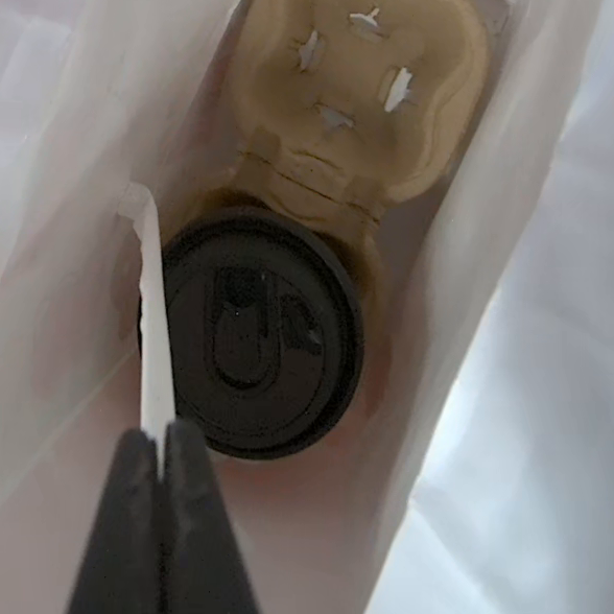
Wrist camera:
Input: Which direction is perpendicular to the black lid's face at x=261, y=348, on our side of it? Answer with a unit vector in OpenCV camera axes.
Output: (0.01, 0.29, -0.96)
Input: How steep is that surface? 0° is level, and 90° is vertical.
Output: 4°.
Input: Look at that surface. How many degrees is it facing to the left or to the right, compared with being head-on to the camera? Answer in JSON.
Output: {"direction": "left", "degrees": 3}
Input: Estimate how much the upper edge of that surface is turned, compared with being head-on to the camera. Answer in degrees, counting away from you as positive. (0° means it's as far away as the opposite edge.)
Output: -19
